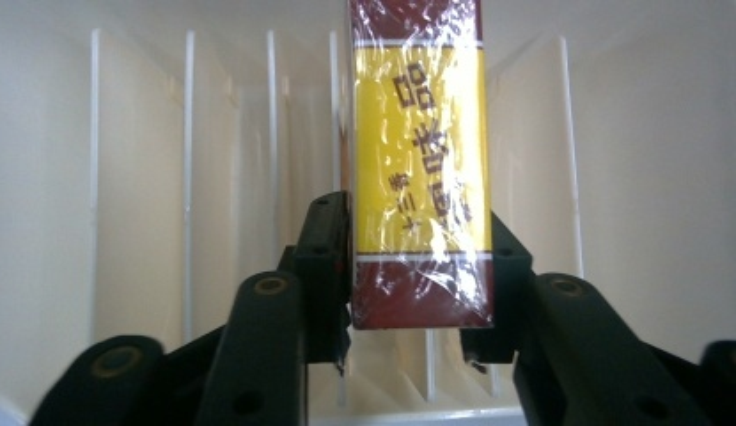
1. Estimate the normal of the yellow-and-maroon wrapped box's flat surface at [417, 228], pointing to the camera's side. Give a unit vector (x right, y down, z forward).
[-0.05, 0.06, -1.00]
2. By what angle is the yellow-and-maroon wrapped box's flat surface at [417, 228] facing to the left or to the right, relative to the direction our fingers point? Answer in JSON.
{"direction": "left", "degrees": 4}
